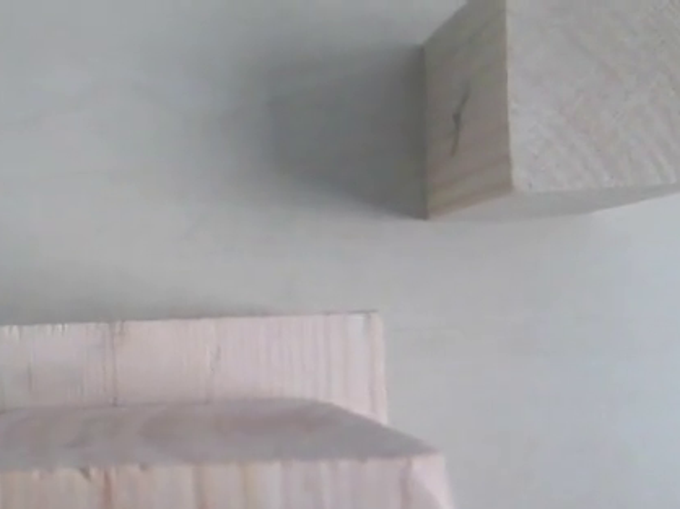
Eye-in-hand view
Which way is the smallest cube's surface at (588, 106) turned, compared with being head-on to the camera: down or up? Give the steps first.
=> Normal (right, down, forward): x=0.23, y=-0.09, z=-0.97
Result: up
